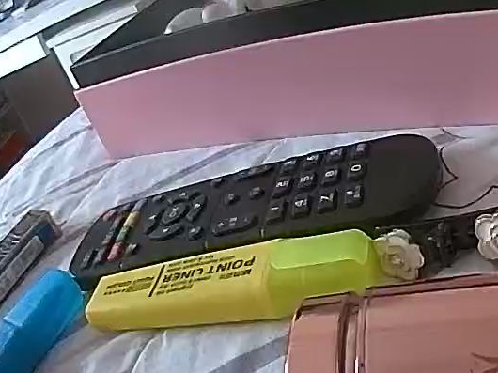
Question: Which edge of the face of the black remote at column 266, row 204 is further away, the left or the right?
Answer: the left edge

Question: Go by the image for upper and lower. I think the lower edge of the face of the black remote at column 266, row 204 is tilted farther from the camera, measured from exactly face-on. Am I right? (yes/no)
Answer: no

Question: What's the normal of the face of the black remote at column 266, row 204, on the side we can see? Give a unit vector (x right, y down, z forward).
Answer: [-0.41, -0.76, -0.50]

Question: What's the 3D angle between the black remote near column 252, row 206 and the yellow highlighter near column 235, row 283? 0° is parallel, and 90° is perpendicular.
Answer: 1 degree

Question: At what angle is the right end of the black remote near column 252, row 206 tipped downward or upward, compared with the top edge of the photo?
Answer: 12 degrees upward

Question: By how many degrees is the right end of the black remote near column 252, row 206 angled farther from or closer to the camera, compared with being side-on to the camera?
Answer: 29 degrees closer to the camera

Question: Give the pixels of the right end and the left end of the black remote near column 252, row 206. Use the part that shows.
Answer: column 442, row 170 and column 65, row 251

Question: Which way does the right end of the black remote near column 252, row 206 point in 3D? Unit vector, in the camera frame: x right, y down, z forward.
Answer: [0.88, -0.19, -0.44]

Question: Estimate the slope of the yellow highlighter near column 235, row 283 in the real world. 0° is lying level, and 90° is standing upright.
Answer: 1 degree

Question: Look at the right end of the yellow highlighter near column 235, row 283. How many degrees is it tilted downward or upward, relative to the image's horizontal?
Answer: 10 degrees upward

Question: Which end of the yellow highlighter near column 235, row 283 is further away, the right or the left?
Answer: the left end

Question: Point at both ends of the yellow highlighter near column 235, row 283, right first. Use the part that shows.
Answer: column 387, row 256 and column 84, row 311

